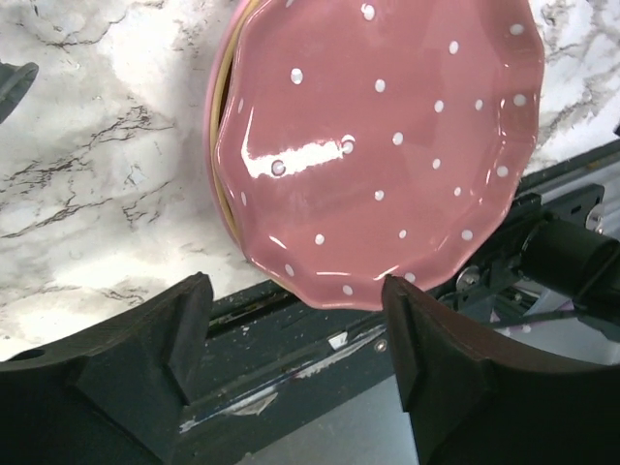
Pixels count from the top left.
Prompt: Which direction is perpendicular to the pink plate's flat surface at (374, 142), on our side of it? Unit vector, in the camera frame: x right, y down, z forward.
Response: x=0.40, y=0.36, z=-0.84

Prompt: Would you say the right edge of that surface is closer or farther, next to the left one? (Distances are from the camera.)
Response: farther

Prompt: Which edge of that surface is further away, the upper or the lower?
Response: the lower edge

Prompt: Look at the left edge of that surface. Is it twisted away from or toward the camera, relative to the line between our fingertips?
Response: toward the camera

